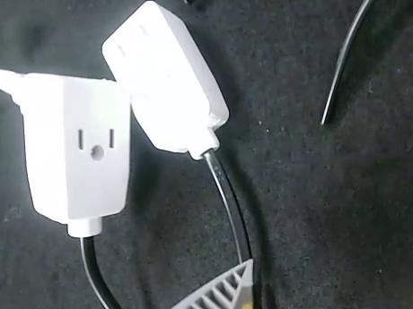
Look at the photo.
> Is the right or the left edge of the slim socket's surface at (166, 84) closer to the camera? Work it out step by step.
Normal (right, down, forward): x=-0.44, y=0.00, z=-0.90
Result: right
